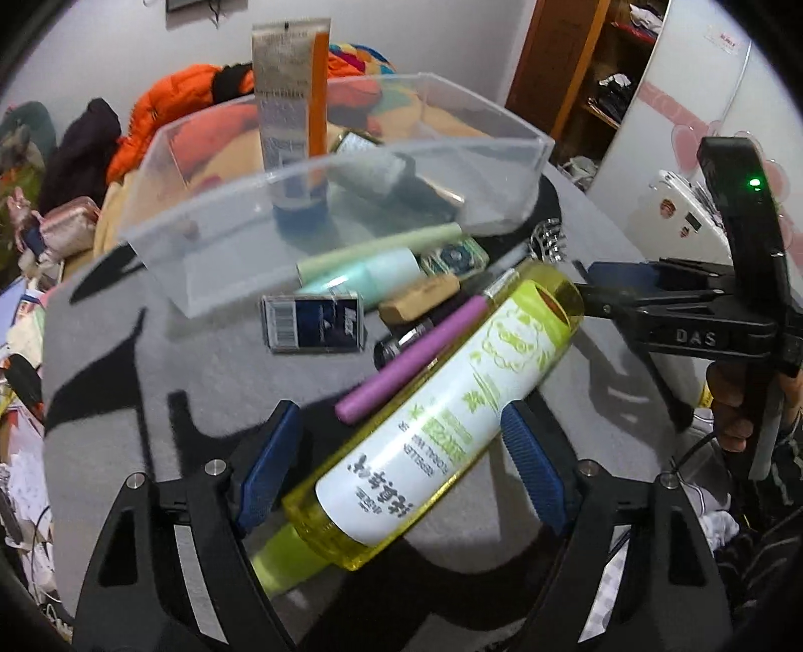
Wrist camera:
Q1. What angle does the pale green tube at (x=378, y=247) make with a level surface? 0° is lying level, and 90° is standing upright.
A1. 3 degrees.

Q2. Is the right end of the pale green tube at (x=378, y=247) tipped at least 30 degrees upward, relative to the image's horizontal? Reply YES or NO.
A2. NO

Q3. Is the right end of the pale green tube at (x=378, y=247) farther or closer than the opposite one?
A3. Farther.

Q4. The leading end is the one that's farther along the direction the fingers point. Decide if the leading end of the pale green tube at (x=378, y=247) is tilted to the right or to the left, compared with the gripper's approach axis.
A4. Right.

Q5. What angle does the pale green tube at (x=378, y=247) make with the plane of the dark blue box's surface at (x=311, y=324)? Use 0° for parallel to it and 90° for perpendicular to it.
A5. 18 degrees.

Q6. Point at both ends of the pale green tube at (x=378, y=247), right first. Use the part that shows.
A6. (x=461, y=230) and (x=297, y=269)

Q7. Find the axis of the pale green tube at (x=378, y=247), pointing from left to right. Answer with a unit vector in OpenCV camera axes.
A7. (0.89, -0.31, 0.35)

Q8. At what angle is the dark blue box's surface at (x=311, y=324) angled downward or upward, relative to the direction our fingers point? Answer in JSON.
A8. {"direction": "down", "degrees": 7}

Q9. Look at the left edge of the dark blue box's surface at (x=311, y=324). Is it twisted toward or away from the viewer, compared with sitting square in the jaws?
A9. Toward.

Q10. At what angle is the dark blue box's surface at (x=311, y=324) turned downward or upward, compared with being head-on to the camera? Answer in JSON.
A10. {"direction": "down", "degrees": 22}

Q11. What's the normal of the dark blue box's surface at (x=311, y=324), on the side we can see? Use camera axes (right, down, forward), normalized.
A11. (0.15, 0.38, -0.91)

